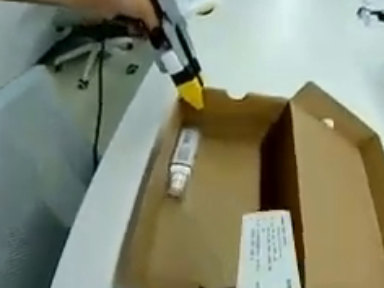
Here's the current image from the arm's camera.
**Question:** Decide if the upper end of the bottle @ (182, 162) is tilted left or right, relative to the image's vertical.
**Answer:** right

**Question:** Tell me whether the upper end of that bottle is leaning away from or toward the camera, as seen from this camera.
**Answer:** away from the camera

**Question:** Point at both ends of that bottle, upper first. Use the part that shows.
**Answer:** (191, 129) and (174, 196)

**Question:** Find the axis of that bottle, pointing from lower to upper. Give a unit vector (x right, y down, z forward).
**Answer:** x=0.18, y=-0.71, z=0.68

